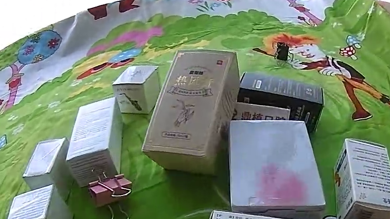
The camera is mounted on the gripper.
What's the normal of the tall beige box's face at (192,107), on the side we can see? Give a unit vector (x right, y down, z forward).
[-0.22, -0.47, -0.86]

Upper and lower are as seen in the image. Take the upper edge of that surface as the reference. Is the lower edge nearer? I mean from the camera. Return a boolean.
True

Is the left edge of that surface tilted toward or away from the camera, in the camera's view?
Away

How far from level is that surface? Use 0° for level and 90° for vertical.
26°

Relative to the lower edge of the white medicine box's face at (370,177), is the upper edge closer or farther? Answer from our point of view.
Farther

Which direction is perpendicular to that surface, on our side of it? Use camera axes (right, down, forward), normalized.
[-0.11, -0.81, -0.58]

